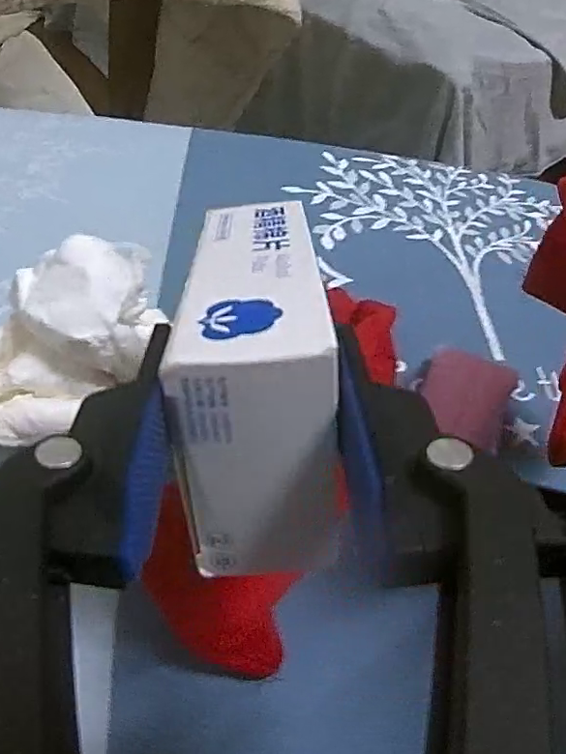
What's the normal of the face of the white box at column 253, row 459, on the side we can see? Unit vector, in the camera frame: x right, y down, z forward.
x=0.05, y=0.49, z=-0.87
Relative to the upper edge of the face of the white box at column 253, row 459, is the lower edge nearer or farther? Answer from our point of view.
farther
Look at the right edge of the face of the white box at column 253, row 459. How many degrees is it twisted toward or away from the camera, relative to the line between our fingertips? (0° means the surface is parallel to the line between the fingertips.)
0 deg
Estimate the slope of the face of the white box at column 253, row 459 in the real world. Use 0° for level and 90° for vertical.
67 deg
